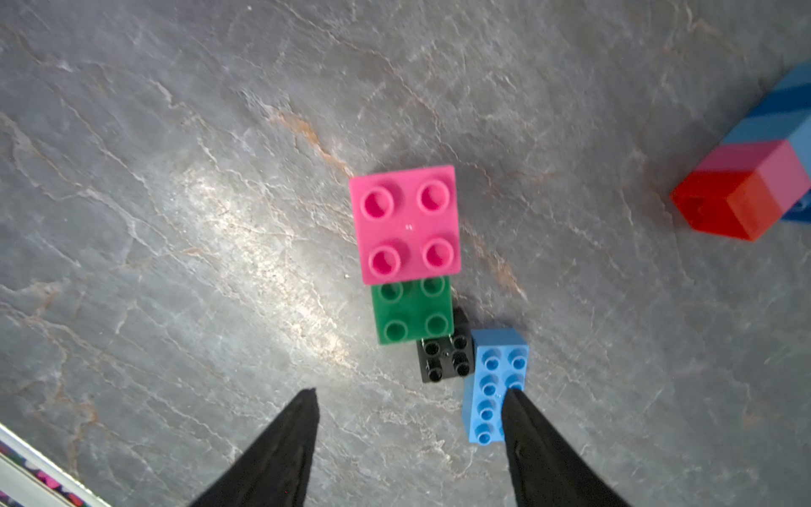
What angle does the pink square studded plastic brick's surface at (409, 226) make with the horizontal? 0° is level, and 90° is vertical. 1 deg
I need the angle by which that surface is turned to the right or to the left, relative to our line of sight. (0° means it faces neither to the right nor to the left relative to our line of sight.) 5 deg right
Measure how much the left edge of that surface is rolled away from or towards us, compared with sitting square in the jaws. 4 deg towards
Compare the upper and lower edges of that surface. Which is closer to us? Upper
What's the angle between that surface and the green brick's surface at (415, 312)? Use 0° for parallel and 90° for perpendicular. 3 deg
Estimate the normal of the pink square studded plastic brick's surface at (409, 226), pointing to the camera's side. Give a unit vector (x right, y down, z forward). x=0.06, y=0.27, z=-0.96
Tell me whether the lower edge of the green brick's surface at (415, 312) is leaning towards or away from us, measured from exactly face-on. Away
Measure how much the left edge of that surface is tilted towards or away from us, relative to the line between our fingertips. 5 deg towards
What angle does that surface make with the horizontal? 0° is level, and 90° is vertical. 3 deg
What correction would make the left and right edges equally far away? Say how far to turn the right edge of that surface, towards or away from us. Turn it 7 deg towards us
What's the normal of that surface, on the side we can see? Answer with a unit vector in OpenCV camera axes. x=0.08, y=0.21, z=-0.97
